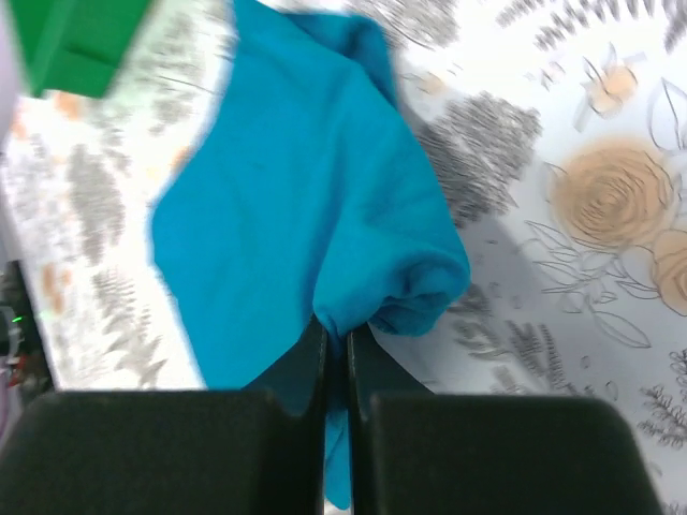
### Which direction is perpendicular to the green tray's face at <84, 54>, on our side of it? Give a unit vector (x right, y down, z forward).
(0.55, 0.80, -0.23)

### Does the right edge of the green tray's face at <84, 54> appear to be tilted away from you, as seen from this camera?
Yes.

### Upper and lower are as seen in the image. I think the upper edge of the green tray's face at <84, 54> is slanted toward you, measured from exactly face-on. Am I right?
Yes.

